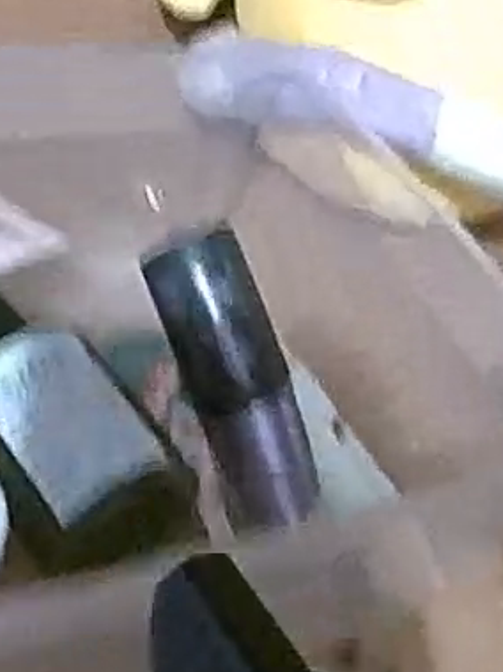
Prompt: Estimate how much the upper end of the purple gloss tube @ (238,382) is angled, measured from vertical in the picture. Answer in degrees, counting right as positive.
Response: -18

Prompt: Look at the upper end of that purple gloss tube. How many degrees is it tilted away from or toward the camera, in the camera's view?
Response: 3 degrees toward

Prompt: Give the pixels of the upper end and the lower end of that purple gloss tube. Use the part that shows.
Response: (187,237) and (284,529)

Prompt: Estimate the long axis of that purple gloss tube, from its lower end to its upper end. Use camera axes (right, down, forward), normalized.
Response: (-0.34, -0.94, -0.02)

